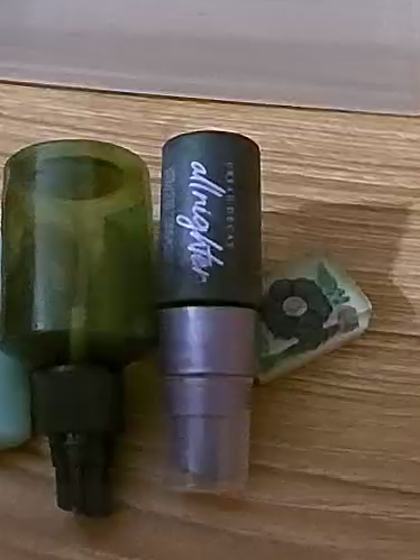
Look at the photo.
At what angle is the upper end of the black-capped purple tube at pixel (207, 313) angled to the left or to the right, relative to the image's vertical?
1 degree right.
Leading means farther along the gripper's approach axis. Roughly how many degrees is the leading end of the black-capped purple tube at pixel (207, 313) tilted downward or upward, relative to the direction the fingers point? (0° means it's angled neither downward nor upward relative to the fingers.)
49 degrees up.
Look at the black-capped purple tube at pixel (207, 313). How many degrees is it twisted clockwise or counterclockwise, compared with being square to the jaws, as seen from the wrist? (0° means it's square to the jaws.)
1 degree CW.
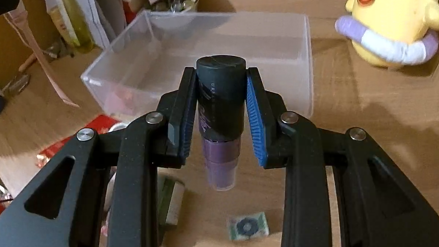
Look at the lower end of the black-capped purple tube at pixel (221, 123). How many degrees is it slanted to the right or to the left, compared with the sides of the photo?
0 degrees.
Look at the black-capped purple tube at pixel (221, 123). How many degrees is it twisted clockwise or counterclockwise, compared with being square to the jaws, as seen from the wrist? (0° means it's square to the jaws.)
0 degrees.
